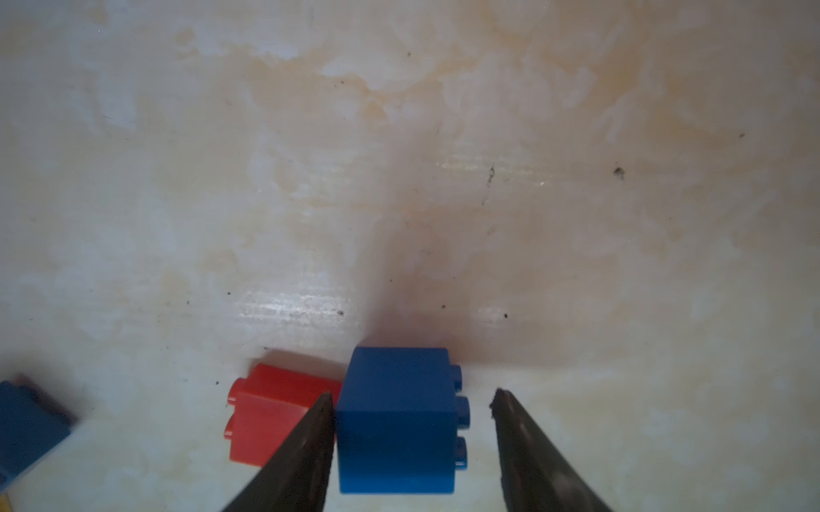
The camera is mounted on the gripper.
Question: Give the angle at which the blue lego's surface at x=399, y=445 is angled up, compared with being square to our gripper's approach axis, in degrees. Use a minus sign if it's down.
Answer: 17

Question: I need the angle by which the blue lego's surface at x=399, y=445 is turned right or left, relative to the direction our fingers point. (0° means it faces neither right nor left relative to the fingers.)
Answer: 1° left

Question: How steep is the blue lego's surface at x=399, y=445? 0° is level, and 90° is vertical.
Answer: 4°

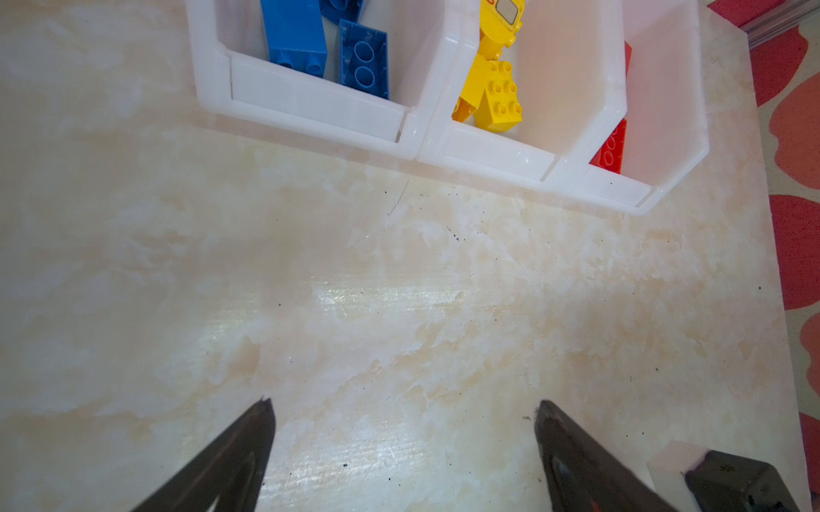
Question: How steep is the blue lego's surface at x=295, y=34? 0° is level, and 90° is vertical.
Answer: 1°

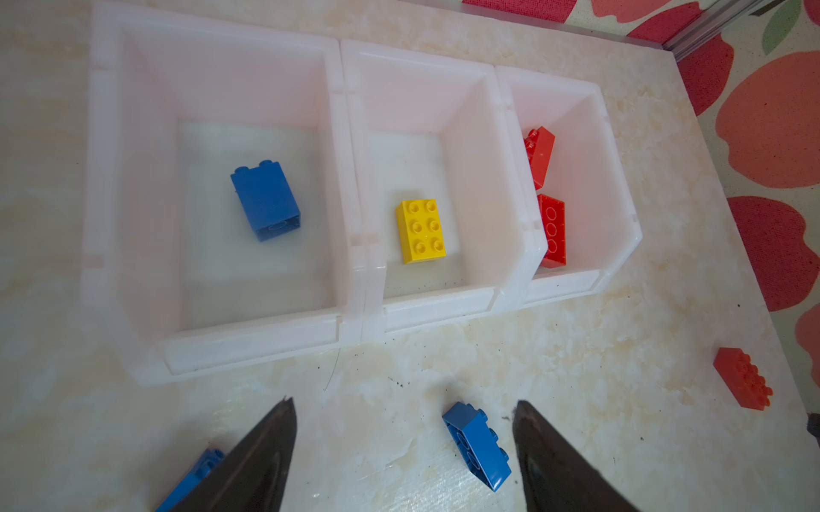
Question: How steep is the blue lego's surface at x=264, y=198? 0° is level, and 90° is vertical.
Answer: 2°

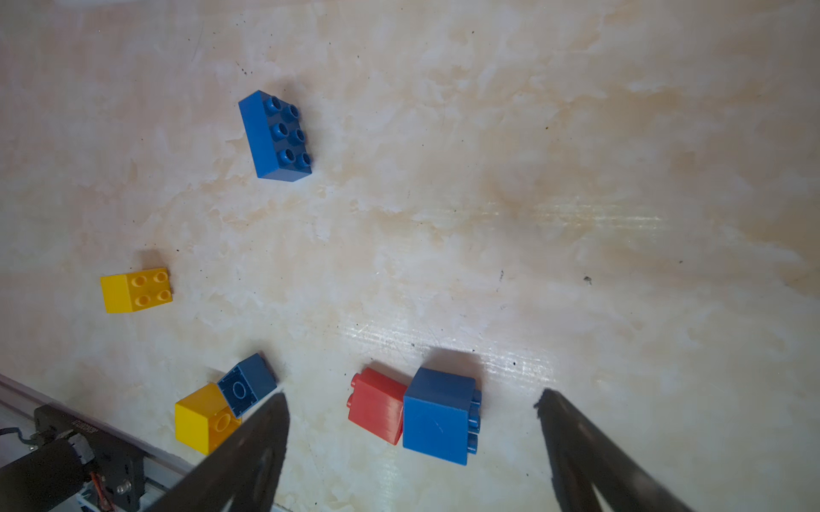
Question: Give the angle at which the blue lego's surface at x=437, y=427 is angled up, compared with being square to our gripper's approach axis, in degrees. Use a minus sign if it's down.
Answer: 21

